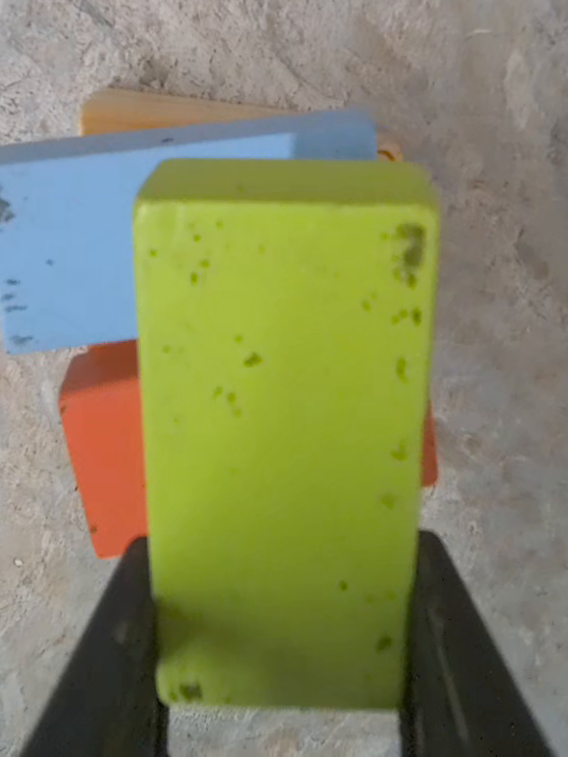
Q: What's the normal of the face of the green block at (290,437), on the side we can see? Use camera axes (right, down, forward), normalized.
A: (-0.04, 0.54, -0.84)
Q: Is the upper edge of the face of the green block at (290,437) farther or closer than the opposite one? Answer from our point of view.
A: Closer.
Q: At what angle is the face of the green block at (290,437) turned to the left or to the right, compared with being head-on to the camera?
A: 2° left.
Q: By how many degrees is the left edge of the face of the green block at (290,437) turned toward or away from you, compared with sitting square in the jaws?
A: 3° away.
